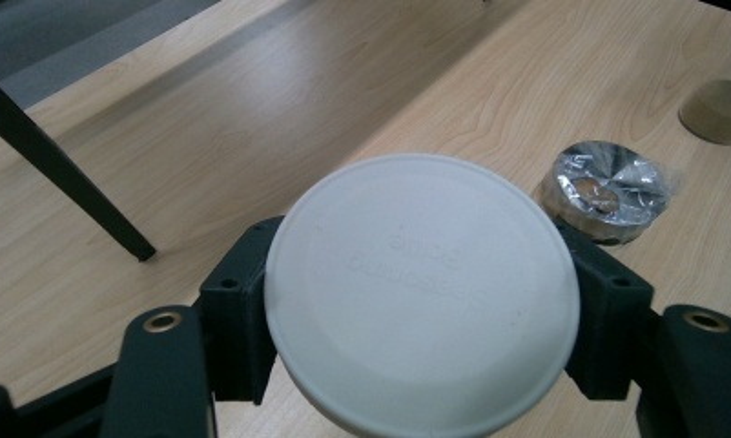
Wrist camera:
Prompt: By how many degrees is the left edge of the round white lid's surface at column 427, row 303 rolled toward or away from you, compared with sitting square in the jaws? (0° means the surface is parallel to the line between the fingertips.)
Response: Away from me by 1°.

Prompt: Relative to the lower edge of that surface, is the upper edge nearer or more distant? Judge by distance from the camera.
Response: More distant.

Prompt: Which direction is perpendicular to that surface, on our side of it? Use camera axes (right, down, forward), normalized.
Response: x=0.00, y=-0.48, z=-0.88

